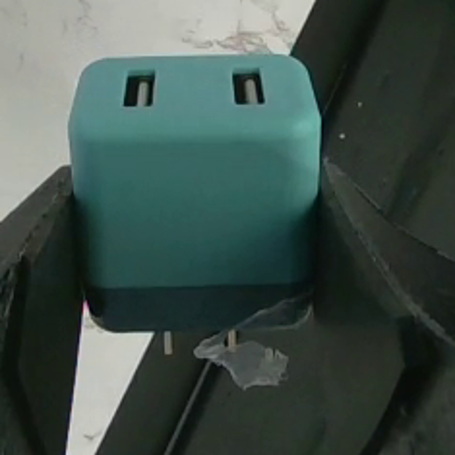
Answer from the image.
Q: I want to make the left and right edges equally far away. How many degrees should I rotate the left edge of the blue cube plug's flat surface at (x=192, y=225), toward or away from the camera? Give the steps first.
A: Normal (right, down, forward): (0.06, 0.60, -0.80)
Result: turn it away from the camera by 1°
